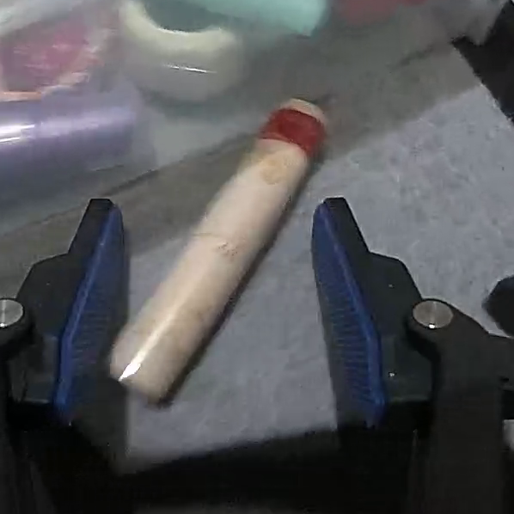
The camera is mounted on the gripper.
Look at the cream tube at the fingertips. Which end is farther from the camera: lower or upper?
Upper
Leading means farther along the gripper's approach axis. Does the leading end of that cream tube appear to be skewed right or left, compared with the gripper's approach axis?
Right
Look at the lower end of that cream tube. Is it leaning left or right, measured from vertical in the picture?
Left
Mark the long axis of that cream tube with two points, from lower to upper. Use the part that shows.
(x=132, y=392) and (x=314, y=105)
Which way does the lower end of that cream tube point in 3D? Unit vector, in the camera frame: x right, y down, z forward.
[-0.47, 0.81, -0.34]
